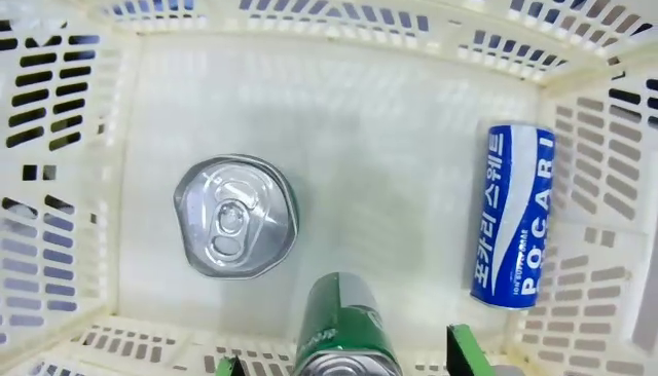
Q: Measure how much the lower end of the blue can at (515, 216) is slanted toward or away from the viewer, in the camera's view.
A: away by 2 deg
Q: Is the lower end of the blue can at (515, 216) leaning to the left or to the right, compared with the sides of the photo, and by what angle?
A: left by 7 deg
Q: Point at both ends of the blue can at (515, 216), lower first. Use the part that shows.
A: (501, 307) and (522, 124)
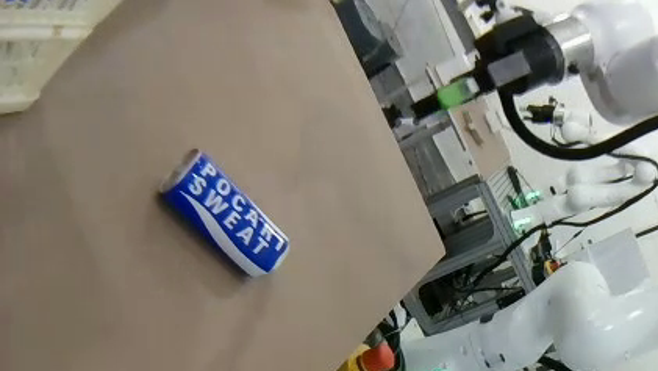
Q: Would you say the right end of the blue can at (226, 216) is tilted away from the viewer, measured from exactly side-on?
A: yes
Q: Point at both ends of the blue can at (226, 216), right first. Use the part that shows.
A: (277, 265) and (176, 166)
